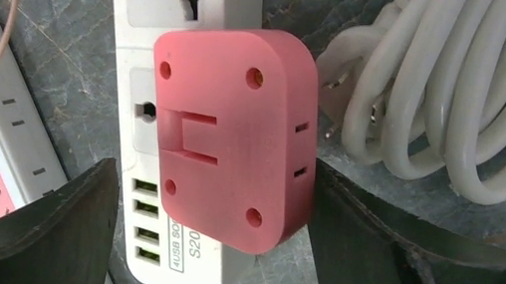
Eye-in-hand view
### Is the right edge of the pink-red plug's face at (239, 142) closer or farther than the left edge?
closer

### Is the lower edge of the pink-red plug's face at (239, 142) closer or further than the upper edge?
further

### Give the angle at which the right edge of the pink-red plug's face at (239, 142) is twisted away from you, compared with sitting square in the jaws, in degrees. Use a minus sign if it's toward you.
-40

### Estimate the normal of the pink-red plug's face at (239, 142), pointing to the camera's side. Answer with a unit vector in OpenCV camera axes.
x=-0.57, y=0.23, z=-0.79

